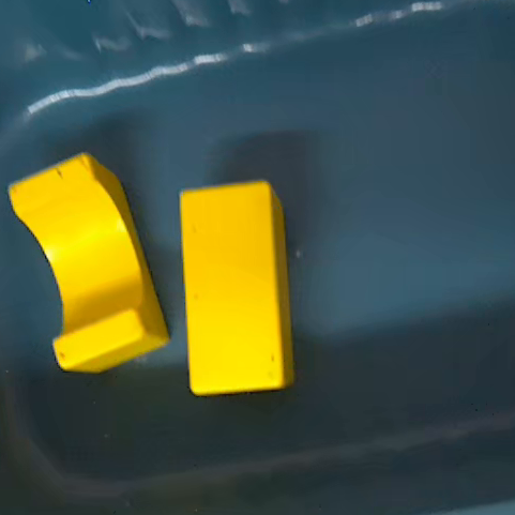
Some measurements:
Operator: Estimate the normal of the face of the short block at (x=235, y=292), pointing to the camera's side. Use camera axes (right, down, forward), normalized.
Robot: (-0.17, -0.15, -0.97)
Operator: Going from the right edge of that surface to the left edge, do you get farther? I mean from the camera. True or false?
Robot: true
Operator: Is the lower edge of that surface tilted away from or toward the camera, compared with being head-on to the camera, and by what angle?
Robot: toward the camera by 6°
